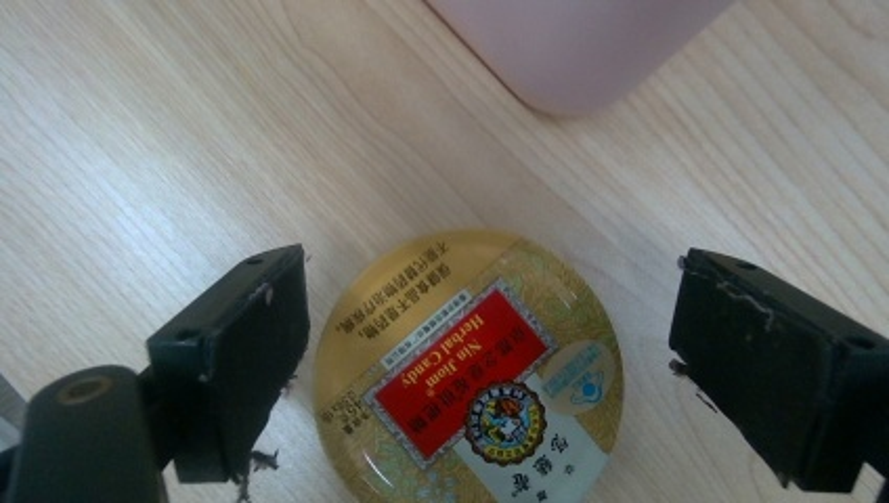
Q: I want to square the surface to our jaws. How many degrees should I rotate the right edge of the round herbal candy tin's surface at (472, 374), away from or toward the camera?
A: Turn it toward the camera by 3°
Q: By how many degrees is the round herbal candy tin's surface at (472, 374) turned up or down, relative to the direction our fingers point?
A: Up by 24°
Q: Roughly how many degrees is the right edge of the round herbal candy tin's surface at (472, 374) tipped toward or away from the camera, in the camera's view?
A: Away from the camera by 7°
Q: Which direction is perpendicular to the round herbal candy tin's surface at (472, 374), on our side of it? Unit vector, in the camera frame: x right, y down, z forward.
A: (0.06, -0.12, -0.99)
